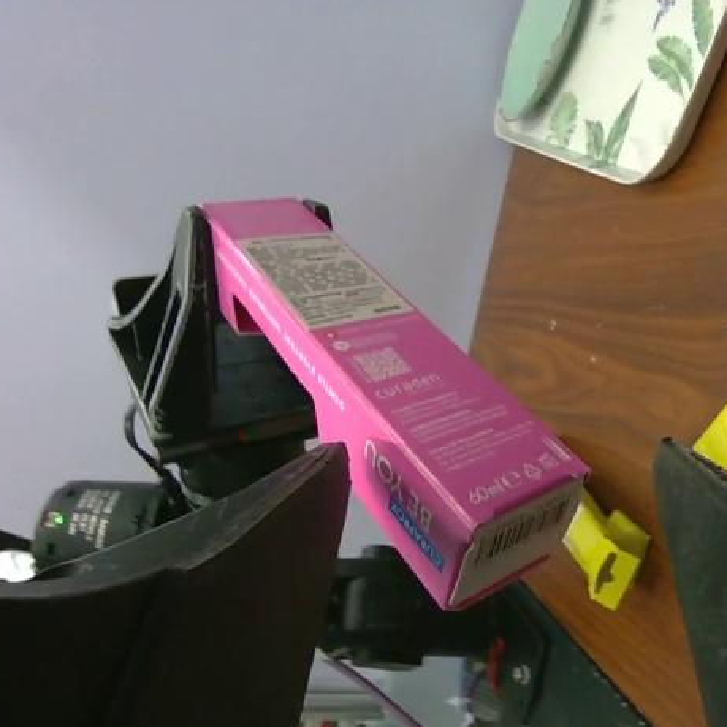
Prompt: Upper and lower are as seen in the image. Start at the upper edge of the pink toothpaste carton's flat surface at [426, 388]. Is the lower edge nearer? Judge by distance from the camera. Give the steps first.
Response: Normal (right, down, forward): [0.01, -0.79, -0.62]
Result: Yep

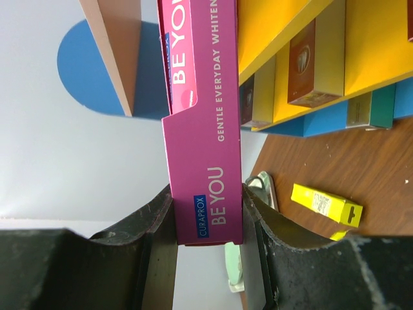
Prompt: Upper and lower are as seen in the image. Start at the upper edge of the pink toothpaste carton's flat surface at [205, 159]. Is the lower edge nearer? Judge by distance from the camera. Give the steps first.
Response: Normal (right, down, forward): [0.01, 0.25, -0.97]
Result: Nope

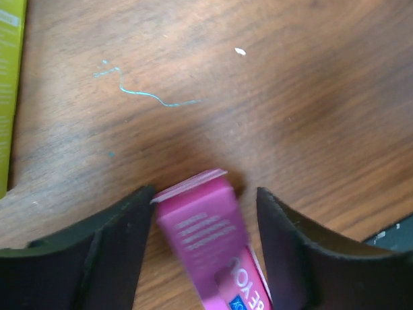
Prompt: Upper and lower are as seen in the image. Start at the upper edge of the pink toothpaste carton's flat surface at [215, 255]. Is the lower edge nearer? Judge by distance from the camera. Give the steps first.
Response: Normal (right, down, forward): [0.19, 0.21, -0.96]
Result: Nope

